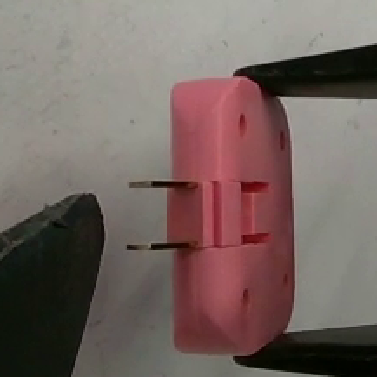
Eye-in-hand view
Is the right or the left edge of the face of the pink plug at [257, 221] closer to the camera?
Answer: left
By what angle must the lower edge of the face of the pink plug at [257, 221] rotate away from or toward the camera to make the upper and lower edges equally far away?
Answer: turn it 1 deg away from the camera
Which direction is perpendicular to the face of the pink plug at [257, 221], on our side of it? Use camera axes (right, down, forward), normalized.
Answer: x=0.88, y=-0.02, z=-0.47
